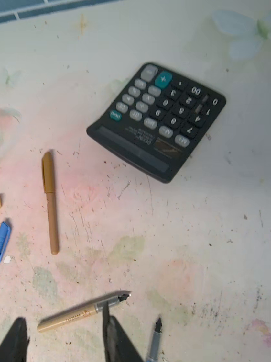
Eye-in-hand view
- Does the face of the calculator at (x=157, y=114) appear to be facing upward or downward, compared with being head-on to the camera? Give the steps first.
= Normal (right, down, forward): [0.11, -0.38, -0.92]
Result: up
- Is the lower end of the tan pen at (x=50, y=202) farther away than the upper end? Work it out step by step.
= Ends: lower (x=55, y=254); upper (x=46, y=151)
Axis, upper to lower (right, down, forward): [0.19, 0.94, -0.27]
Result: no
